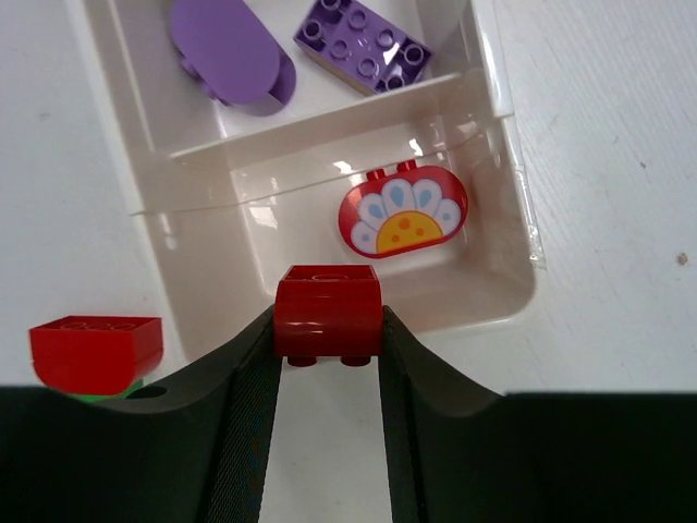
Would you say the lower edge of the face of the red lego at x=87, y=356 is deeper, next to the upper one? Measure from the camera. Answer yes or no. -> Yes.
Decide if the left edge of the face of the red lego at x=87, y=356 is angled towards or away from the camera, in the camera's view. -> Away.
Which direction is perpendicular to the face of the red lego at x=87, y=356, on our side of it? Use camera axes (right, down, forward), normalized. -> x=-0.10, y=0.09, z=-0.99
